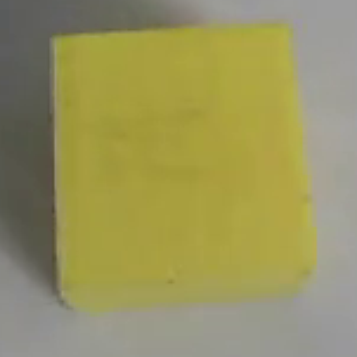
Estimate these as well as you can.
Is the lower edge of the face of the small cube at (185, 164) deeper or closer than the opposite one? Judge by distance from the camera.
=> Closer
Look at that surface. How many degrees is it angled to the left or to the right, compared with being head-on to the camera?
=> 0 deg
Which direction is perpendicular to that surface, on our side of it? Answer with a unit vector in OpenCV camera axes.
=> [-0.01, -0.15, -0.99]
